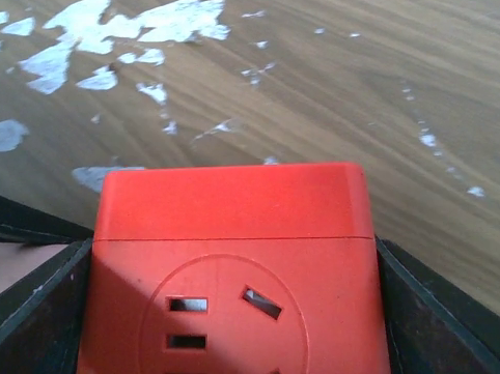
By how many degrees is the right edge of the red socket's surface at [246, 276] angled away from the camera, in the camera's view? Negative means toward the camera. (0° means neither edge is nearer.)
-6

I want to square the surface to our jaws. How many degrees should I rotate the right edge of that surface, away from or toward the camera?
Turn it 8° away from the camera.

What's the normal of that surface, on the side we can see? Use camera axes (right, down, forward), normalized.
x=-0.10, y=-0.28, z=-0.95

